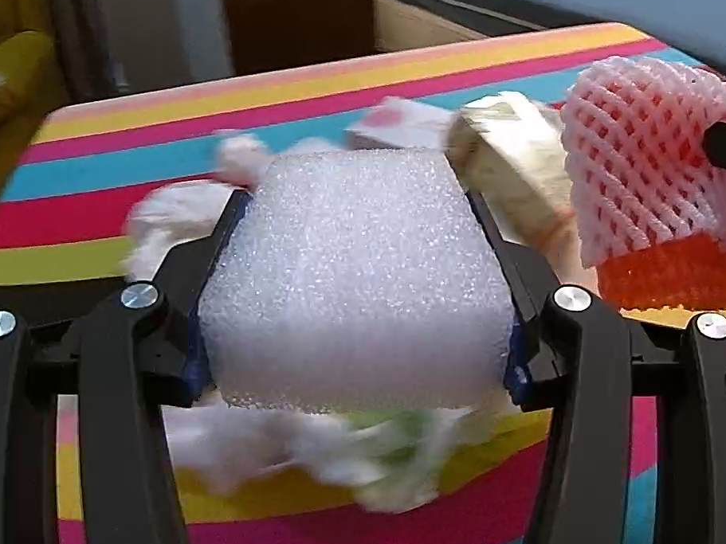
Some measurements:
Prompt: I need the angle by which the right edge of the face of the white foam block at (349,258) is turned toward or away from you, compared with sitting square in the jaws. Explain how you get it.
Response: Normal (right, down, forward): (-0.02, -0.77, -0.64)
Line between the fingertips: (1.00, 0.00, 0.02)
Result: 2° toward

